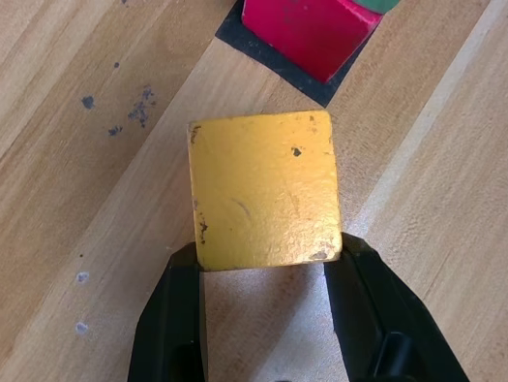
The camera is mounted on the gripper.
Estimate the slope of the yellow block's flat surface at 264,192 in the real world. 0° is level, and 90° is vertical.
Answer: 5 degrees.
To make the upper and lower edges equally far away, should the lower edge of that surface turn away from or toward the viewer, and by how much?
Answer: Turn it away from the viewer by 6 degrees.
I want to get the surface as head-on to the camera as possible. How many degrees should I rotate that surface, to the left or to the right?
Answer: Turn it left by 6 degrees.
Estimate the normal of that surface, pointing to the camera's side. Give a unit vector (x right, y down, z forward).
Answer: x=0.07, y=-0.11, z=-0.99
